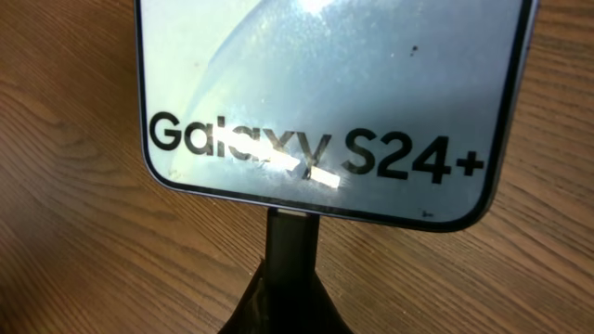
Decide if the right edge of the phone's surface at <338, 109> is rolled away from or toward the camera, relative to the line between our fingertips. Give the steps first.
Normal (right, down, forward): x=-0.23, y=0.22, z=-0.95
Line between the fingertips: x=1.00, y=0.01, z=0.00
Result: Toward
